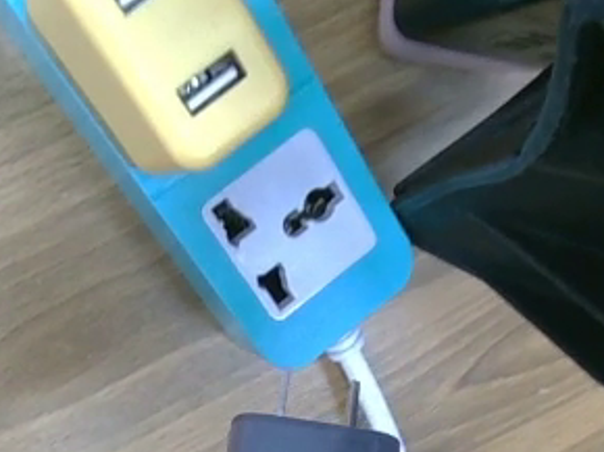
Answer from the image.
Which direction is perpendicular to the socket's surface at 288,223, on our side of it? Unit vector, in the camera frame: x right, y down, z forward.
[0.35, 0.13, -0.93]
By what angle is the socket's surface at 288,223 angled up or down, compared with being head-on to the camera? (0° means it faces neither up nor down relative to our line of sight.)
Down by 8°.
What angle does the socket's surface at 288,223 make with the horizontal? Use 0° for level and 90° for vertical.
3°.
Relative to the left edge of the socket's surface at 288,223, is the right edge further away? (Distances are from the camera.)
Yes.
